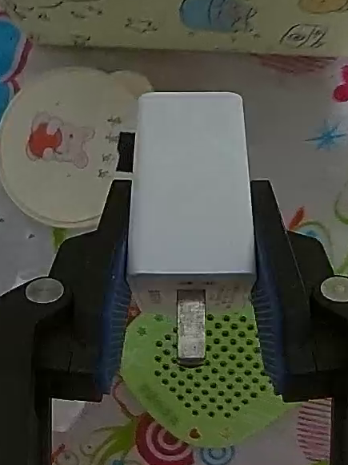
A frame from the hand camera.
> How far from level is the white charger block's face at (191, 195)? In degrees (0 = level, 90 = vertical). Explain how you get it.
Normal (right, down, forward): x=-0.01, y=-0.38, z=-0.93
Up: x=-0.15, y=-0.02, z=-0.99
Result: 22°
